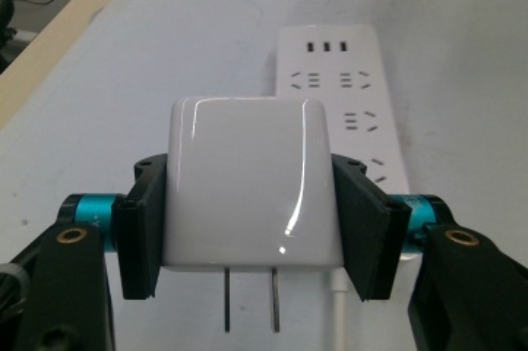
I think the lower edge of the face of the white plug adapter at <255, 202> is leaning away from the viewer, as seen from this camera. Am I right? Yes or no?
No.

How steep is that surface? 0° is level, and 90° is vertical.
15°.

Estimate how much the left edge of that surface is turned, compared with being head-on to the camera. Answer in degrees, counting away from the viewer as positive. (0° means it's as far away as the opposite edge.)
-6

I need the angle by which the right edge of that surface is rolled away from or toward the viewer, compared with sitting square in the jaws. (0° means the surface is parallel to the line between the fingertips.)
Toward by 1°.

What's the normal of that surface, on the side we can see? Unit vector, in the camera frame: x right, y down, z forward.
(0.12, -0.28, -0.95)

